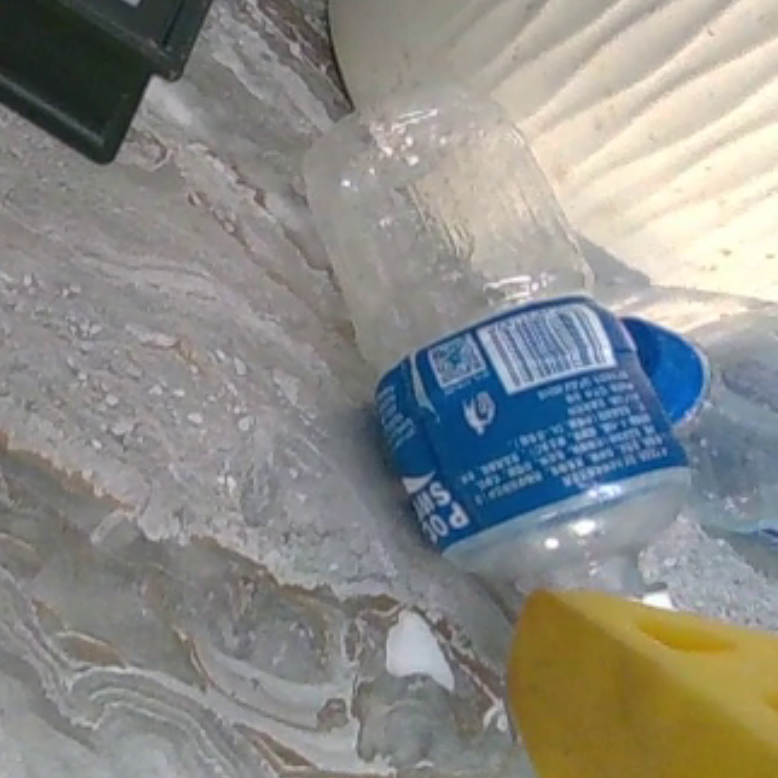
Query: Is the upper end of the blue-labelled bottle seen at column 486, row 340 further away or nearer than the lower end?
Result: Further away
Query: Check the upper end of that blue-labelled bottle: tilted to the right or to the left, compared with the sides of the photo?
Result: Left
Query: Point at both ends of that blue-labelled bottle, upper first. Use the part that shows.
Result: column 383, row 102 and column 598, row 605
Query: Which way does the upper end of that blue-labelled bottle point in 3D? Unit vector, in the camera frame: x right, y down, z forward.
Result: [-0.30, -0.92, 0.26]
